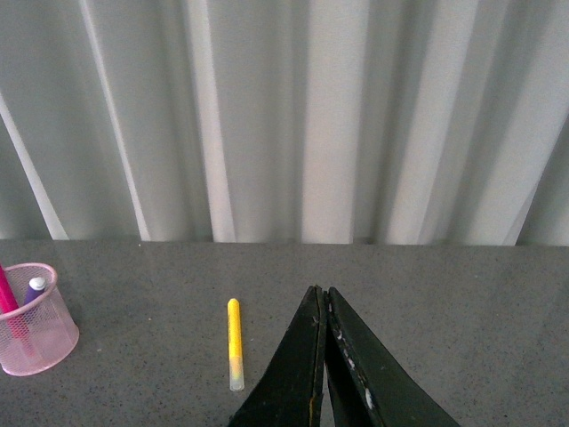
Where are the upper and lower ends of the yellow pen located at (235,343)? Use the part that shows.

(232,299) and (237,390)

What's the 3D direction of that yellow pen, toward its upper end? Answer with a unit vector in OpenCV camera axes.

(-0.16, -0.53, 0.84)

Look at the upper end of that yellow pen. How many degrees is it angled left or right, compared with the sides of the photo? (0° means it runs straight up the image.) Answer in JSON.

{"direction": "left", "degrees": 3}

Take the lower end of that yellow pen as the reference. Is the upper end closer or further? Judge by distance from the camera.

further

